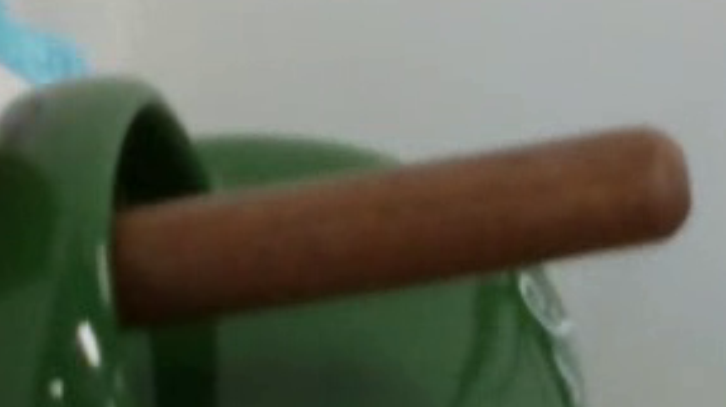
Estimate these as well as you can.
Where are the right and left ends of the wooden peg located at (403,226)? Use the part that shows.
(686,174) and (113,278)

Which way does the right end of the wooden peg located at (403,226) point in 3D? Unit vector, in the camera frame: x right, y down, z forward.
(0.97, -0.19, -0.15)

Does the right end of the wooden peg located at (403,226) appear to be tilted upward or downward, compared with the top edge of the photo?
up

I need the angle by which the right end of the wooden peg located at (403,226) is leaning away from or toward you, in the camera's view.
toward by 8°

